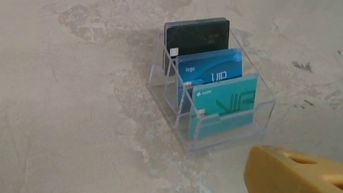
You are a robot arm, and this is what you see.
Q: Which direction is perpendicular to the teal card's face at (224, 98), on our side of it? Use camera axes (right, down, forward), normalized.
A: [0.59, 0.32, -0.74]
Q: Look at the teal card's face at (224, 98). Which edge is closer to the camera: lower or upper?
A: upper
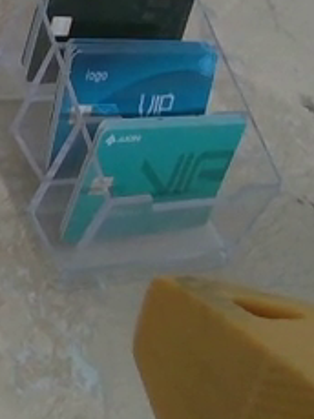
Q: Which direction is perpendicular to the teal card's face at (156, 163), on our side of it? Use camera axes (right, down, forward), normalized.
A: [0.70, 0.50, -0.51]
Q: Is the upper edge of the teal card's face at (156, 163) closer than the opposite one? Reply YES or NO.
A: YES
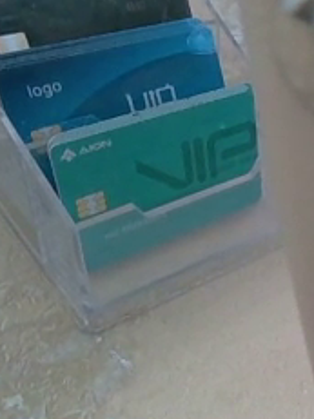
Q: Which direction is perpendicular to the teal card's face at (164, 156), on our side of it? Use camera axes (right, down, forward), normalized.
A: [0.51, 0.34, -0.79]
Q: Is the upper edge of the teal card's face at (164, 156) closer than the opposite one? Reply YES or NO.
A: YES
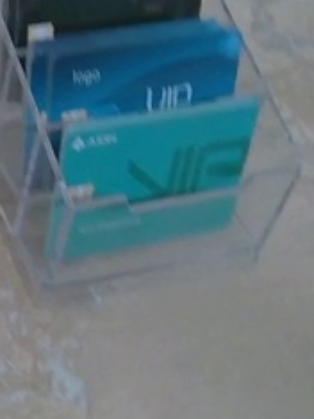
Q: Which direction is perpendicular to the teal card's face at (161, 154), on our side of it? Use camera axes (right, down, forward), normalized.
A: [0.62, 0.37, -0.69]
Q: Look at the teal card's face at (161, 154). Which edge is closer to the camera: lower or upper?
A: upper
